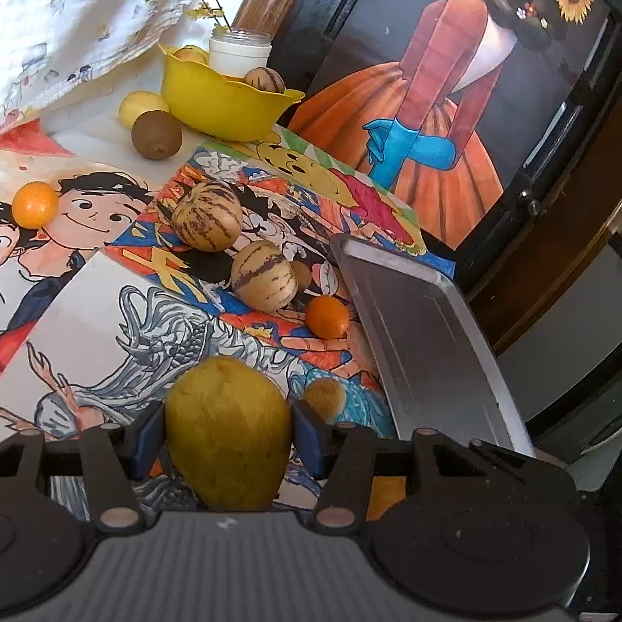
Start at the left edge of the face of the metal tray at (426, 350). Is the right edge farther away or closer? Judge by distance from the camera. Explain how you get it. Normal (right, down, forward): x=0.47, y=-0.65, z=-0.59
Result: Farther away
